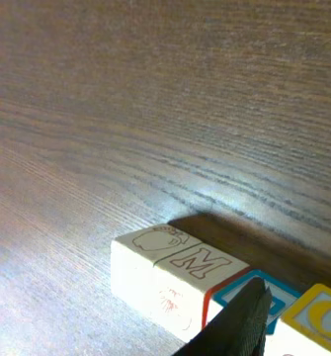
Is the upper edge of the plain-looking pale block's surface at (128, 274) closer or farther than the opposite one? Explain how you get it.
Normal (right, down, forward): (-0.78, 0.13, -0.61)
Result: closer
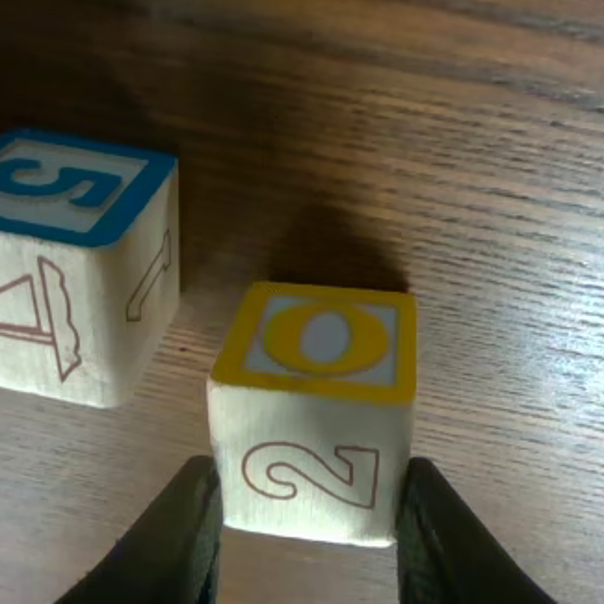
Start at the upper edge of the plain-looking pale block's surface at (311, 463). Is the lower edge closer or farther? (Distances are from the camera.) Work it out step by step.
Normal (right, down, forward): (-0.11, 0.45, -0.89)
Result: farther
